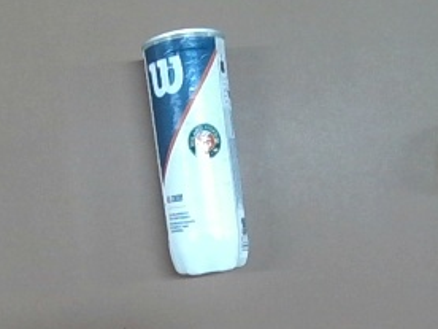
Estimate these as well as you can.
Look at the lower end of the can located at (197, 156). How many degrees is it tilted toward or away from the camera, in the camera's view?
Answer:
Toward by 5°
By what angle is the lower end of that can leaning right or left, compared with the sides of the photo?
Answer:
Right by 6°
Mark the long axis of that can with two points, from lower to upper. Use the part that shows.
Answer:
(209, 273) and (184, 29)
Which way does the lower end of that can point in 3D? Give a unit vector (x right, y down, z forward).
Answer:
(0.10, 0.99, -0.08)
